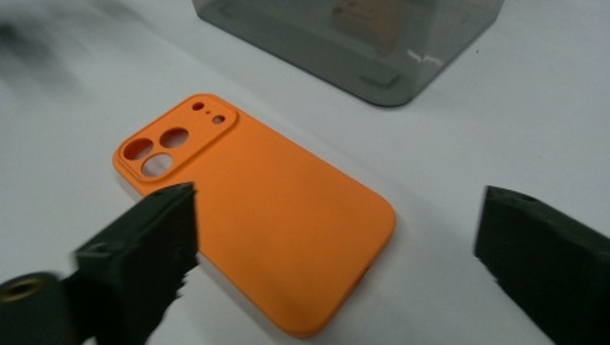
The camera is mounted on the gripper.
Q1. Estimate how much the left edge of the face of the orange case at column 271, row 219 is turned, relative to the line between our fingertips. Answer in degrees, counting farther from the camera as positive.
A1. 4

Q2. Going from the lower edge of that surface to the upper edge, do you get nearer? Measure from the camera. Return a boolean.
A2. False

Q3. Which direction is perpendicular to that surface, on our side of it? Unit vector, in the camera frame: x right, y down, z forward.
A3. x=-0.06, y=-0.56, z=-0.82

